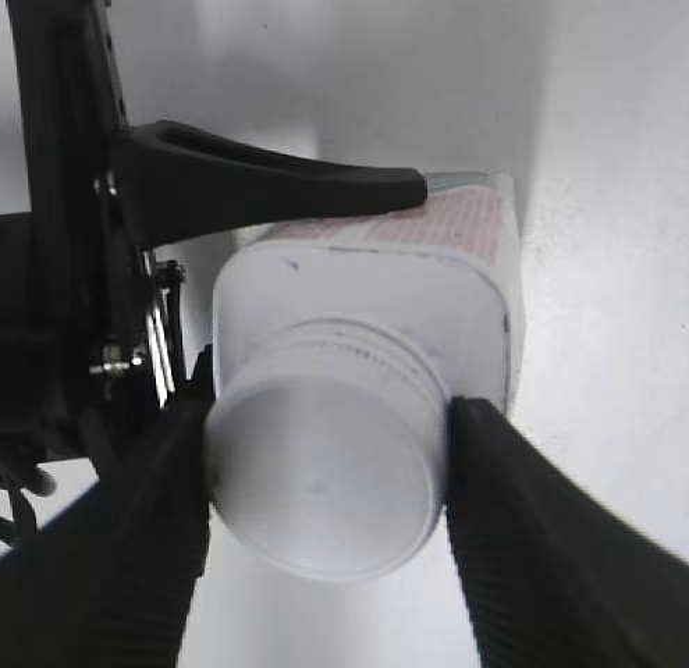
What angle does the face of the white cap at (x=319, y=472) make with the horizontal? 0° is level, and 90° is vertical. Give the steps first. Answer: Normal (right, down, forward): (-0.21, 0.33, -0.92)
Up: (-0.24, 0.44, -0.87)
Result: 7 degrees
